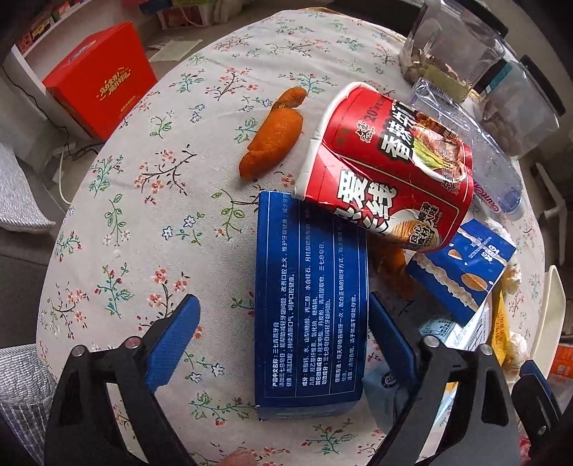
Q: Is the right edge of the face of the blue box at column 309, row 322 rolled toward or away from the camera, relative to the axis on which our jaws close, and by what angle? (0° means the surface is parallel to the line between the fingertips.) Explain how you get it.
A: Normal (right, down, forward): [0.06, -0.28, -0.96]
Line between the fingertips: [1.00, 0.01, 0.03]
Result: away by 2 deg
